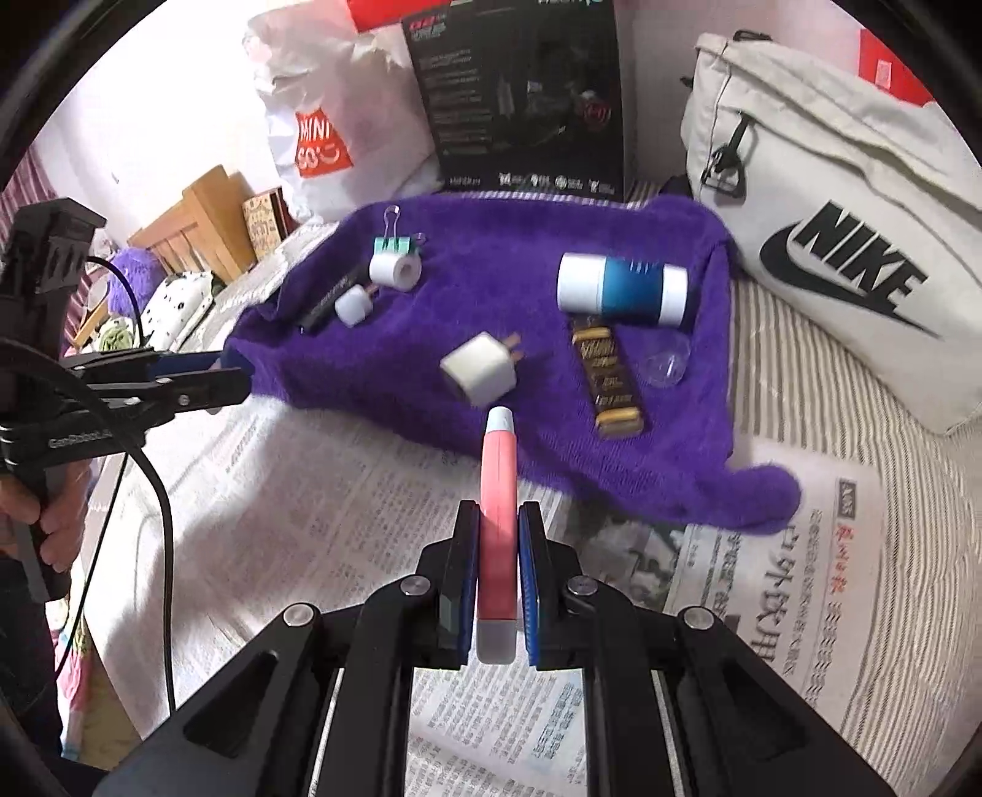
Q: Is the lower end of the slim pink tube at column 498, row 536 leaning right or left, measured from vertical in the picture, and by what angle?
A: 0°
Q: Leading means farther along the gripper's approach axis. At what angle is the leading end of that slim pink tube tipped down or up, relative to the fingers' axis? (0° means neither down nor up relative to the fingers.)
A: up by 38°
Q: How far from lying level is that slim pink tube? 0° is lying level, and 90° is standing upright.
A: 2°
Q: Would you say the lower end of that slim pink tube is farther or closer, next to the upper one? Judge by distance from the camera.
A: closer
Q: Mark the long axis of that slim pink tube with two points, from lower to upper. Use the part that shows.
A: column 497, row 663 and column 499, row 407
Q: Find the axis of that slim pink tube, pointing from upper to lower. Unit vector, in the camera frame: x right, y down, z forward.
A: (-0.02, 0.76, -0.64)
